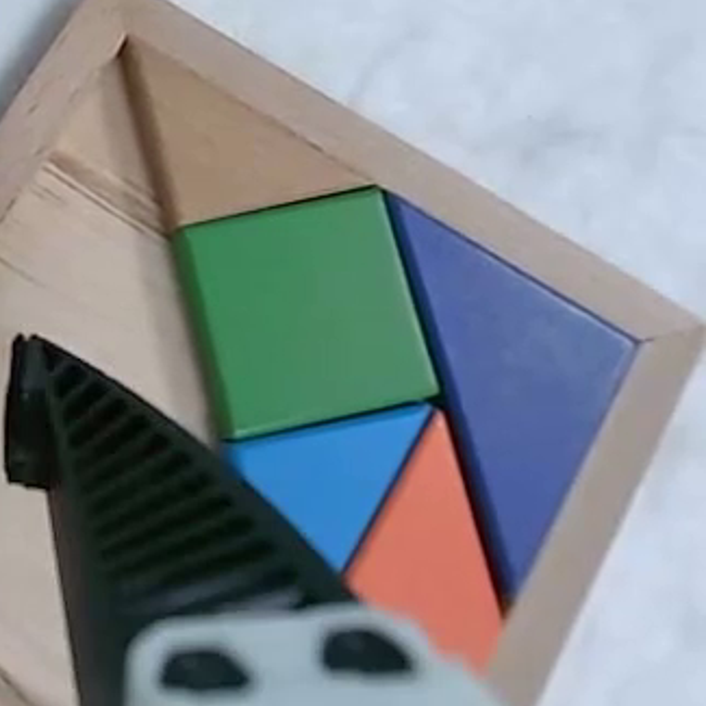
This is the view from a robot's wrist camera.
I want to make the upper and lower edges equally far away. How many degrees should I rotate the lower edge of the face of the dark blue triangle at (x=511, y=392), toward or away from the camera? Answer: turn it 2 degrees away from the camera
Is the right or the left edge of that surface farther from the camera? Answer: the right edge
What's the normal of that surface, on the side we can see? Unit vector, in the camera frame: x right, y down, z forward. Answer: [0.36, -0.06, -0.93]
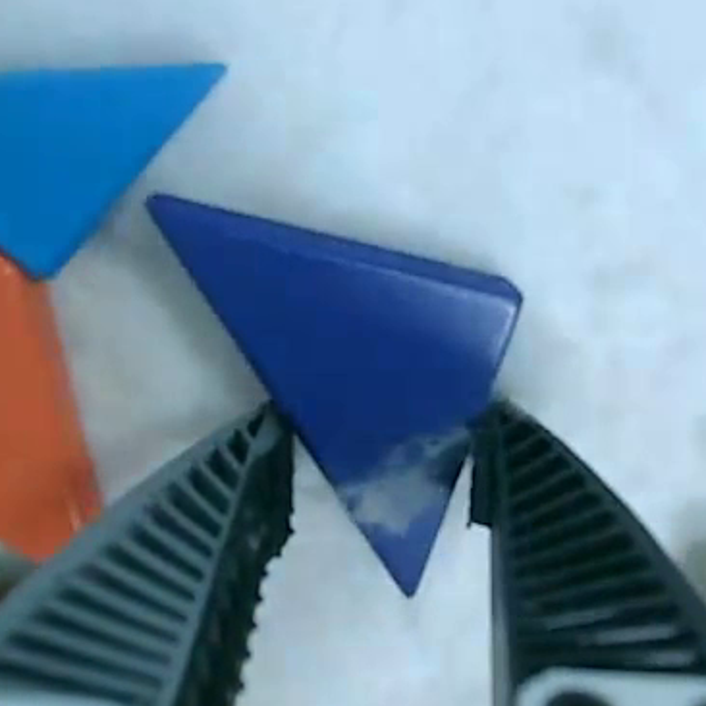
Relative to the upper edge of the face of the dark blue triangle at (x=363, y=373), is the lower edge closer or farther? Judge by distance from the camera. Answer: farther
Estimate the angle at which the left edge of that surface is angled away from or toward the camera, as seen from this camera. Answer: 0 degrees
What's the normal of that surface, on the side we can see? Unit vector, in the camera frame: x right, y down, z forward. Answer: [-0.01, 0.42, -0.91]
